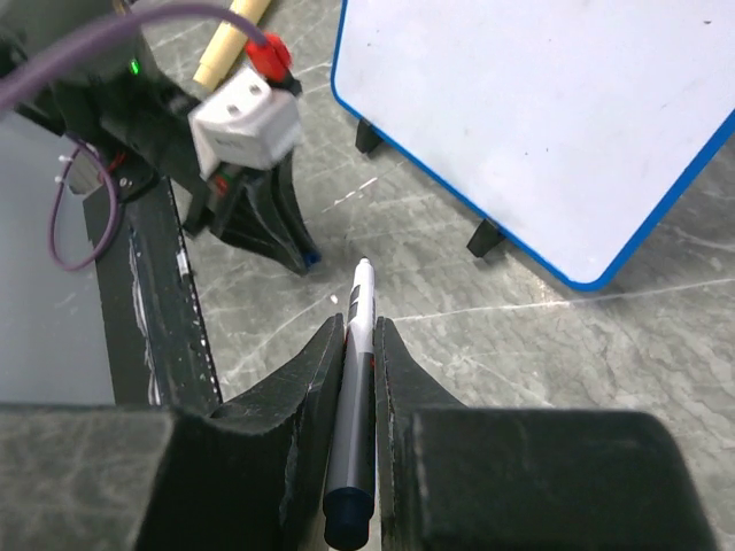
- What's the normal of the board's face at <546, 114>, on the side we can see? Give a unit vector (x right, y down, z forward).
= [-0.76, 0.32, -0.56]
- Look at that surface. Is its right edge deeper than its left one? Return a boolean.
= False
